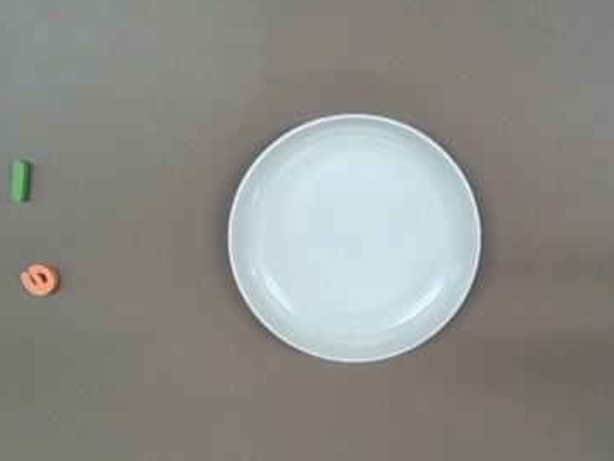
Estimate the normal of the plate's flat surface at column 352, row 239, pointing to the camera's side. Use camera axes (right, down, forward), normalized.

x=-0.06, y=0.18, z=-0.98

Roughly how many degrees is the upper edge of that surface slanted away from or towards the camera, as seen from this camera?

Towards by 11 degrees

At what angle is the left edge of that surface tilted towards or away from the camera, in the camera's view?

0 degrees

